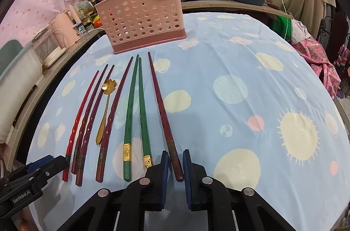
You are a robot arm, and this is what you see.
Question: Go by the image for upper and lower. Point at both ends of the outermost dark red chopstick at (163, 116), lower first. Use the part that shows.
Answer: (181, 181) and (148, 51)

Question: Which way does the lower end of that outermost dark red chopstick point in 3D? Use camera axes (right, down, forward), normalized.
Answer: (0.24, 0.77, -0.59)

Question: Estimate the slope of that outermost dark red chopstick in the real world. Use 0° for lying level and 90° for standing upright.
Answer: 0°.

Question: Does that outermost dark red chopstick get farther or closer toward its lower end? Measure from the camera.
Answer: Closer.

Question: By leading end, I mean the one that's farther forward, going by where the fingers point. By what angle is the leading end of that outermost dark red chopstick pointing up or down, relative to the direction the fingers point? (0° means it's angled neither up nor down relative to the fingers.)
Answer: 40° up.

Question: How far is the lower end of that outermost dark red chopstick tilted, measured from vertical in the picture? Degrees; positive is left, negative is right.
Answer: -14

